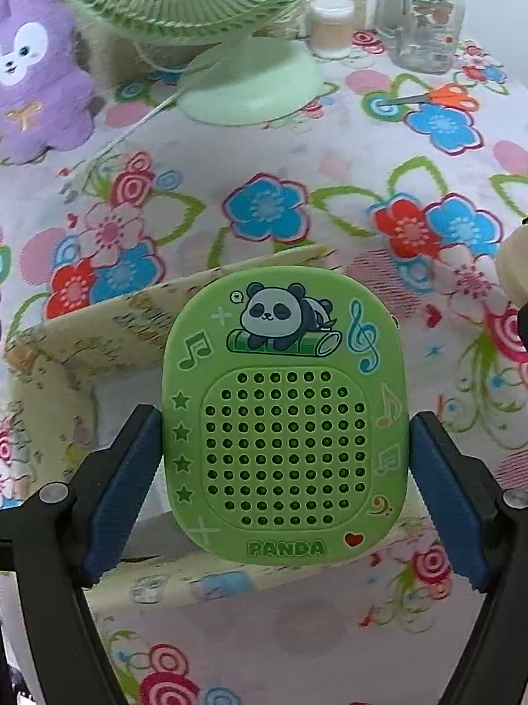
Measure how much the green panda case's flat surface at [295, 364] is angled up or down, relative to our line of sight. 4° up
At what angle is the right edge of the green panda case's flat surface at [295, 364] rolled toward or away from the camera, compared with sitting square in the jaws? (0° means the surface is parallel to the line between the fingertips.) 2° toward the camera
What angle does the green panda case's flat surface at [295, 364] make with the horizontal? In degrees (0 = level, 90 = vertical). 13°
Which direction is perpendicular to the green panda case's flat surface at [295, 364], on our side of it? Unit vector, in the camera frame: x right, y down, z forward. [-0.07, -0.09, -0.99]
